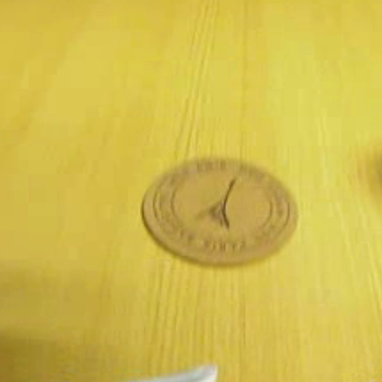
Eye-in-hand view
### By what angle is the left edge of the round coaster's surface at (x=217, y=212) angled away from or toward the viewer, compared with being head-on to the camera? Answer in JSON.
{"direction": "toward", "degrees": 7}

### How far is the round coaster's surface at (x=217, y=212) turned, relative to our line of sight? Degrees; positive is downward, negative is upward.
-41

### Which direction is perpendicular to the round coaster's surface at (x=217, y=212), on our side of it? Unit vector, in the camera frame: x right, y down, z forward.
(0.06, -0.69, -0.72)

